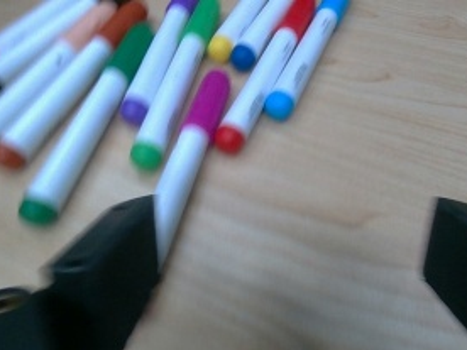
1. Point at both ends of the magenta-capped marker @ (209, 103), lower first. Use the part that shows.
(196, 135) and (222, 70)
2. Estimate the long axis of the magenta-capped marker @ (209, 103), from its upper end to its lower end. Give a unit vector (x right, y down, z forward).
(-0.24, 0.79, -0.57)
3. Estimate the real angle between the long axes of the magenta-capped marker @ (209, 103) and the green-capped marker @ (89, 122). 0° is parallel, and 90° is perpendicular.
2 degrees
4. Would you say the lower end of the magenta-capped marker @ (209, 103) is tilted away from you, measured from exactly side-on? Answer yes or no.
no
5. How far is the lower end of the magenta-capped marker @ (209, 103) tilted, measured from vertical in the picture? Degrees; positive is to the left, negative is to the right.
22
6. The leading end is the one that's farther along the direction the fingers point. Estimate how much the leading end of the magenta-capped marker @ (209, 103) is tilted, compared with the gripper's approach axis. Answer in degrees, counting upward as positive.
40
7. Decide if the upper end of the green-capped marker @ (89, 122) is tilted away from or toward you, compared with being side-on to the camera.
away
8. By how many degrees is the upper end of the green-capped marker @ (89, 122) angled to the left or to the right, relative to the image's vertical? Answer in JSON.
{"direction": "right", "degrees": 29}
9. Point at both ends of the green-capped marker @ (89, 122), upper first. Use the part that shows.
(145, 24) and (32, 223)
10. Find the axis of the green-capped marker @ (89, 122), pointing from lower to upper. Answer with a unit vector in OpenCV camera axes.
(0.22, -0.81, 0.55)
